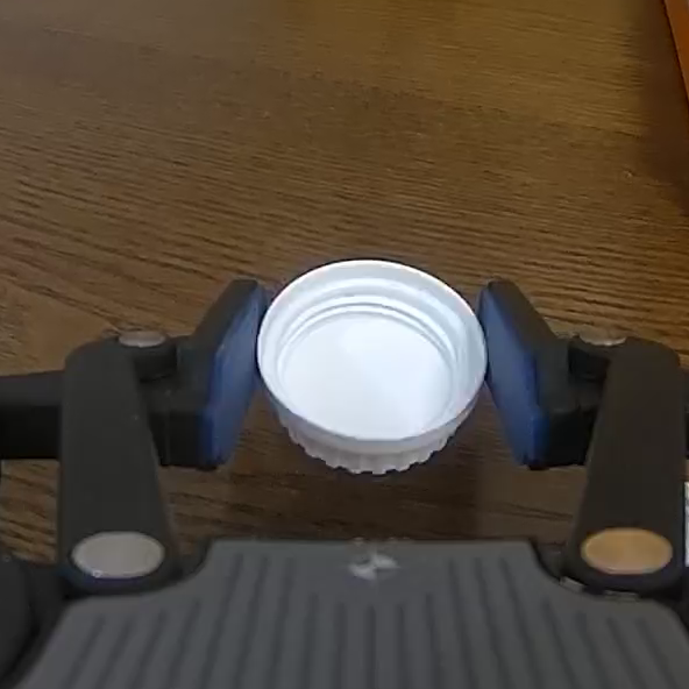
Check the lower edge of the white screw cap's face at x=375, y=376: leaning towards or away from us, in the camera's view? towards
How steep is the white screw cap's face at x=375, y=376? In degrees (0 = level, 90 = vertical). 14°
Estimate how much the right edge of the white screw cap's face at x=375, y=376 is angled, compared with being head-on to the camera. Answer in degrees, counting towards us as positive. -3
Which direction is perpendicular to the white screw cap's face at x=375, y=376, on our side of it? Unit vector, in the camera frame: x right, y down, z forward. [0.02, -0.47, -0.88]
